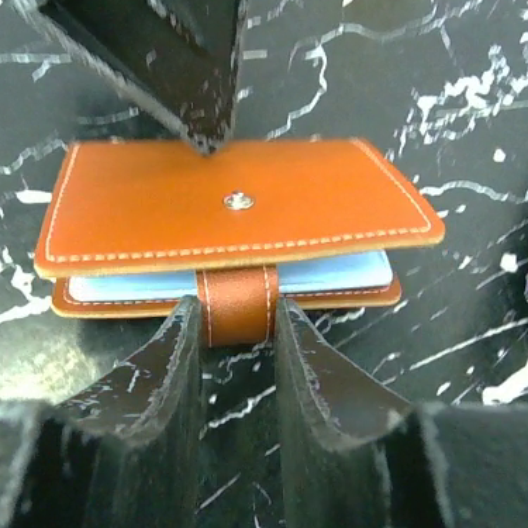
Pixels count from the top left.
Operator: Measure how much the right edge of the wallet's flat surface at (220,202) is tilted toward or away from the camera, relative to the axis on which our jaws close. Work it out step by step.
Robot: Normal (right, down, forward): (0.02, -0.80, -0.60)
Line between the fingertips: (1.00, -0.01, 0.03)
Result: 1° away
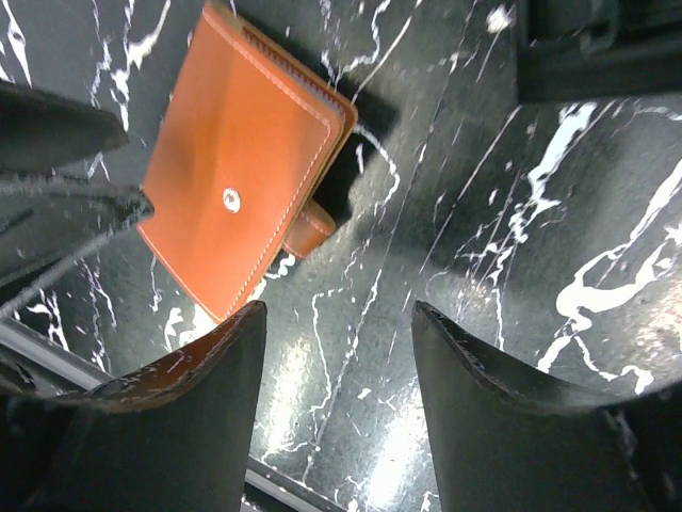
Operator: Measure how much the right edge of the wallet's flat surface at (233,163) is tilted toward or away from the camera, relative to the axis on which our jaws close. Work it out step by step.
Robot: Normal (right, down, forward): (-0.52, 0.24, -0.82)
Line between the fingertips: (1.00, -0.01, -0.01)
Result: 31° toward
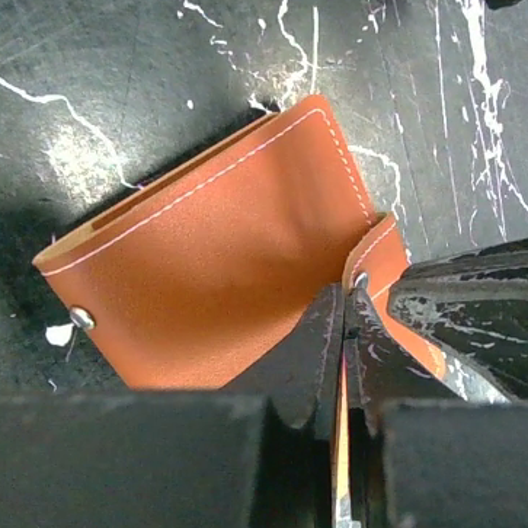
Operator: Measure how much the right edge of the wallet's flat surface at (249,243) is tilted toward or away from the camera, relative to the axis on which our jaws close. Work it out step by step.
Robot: Normal (right, down, forward): (0.42, 0.14, -0.90)
Line between the fingertips: (0.99, 0.02, -0.14)
Result: 33° away
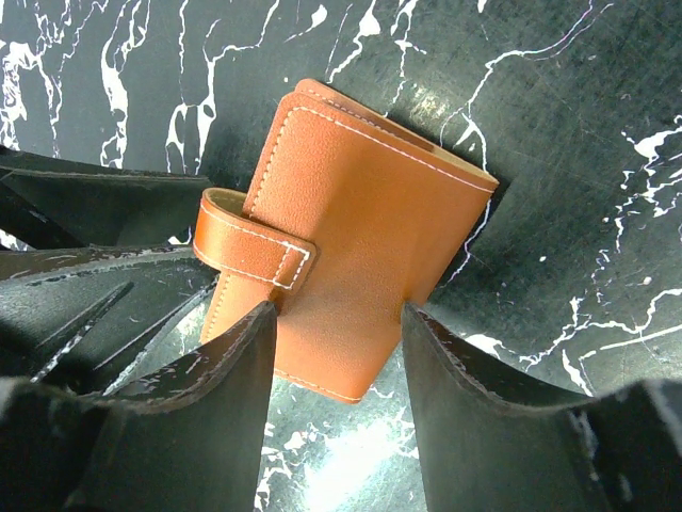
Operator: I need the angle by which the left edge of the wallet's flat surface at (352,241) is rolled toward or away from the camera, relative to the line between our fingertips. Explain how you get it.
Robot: Normal (right, down, forward): (-0.02, 0.48, -0.88)
Line between the fingertips: (1.00, -0.01, -0.01)
Result: 0°
